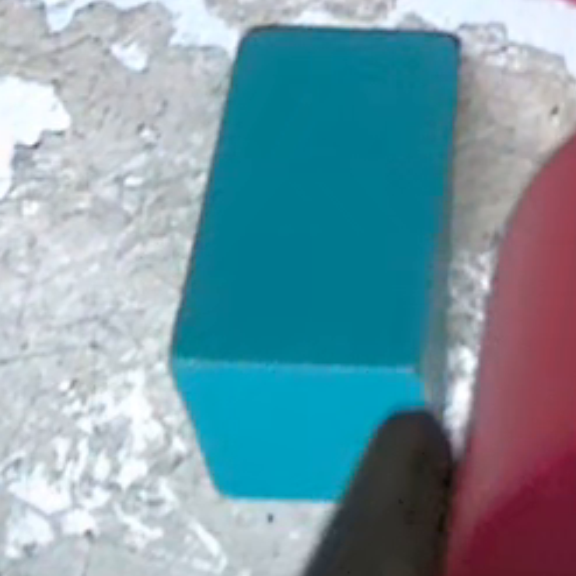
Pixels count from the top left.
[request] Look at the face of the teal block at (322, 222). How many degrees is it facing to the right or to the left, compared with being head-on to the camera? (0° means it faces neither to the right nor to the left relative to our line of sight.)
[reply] Left by 9°
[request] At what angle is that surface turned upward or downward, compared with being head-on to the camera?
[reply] Up by 26°
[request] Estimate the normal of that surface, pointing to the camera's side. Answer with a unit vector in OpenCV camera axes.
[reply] (-0.16, -0.41, -0.90)
